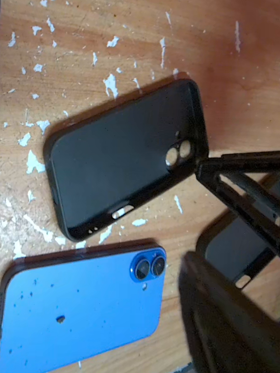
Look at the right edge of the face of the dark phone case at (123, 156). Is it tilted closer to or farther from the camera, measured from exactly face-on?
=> farther
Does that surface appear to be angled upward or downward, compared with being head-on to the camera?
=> down
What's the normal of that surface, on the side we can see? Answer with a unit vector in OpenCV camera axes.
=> (0.73, 0.30, -0.61)
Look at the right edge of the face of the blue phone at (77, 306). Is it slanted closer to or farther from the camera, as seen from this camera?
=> farther
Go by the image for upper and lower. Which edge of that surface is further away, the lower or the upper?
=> lower
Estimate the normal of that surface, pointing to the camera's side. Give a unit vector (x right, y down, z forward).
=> (0.72, 0.26, -0.64)
